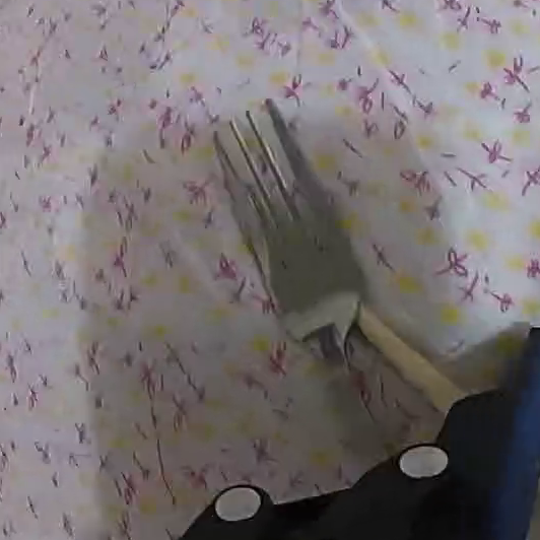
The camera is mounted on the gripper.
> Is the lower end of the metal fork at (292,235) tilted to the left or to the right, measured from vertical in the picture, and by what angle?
Right by 23 degrees.
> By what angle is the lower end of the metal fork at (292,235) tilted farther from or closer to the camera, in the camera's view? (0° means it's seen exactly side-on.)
Closer by 25 degrees.
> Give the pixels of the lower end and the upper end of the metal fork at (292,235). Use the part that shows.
(349,355) and (243,110)
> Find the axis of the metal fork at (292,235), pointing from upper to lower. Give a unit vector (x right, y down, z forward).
x=0.38, y=0.85, z=-0.37
